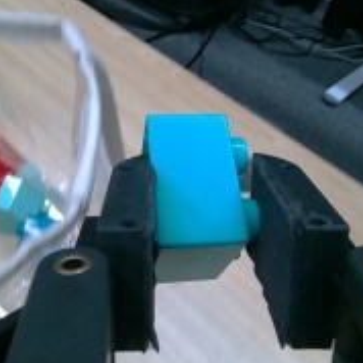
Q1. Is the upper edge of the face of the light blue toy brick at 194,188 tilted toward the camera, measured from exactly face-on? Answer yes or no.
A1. no

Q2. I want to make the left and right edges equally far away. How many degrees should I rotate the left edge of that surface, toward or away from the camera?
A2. turn it away from the camera by 8°

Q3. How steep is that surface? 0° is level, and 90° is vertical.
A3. 12°

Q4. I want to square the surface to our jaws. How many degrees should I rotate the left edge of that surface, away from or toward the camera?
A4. turn it away from the camera by 3°

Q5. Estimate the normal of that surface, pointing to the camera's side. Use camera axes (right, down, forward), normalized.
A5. [0.09, -0.50, -0.86]

